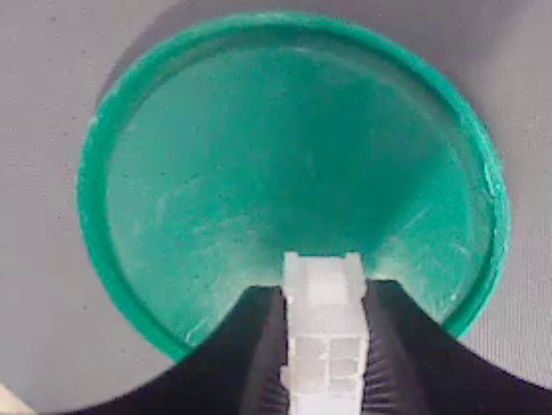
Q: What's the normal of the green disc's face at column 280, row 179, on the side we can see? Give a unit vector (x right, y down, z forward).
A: [-0.13, 0.28, -0.95]
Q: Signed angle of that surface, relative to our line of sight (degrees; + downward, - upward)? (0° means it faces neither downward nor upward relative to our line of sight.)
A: 13
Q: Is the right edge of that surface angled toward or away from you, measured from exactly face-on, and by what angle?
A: toward me by 7 degrees
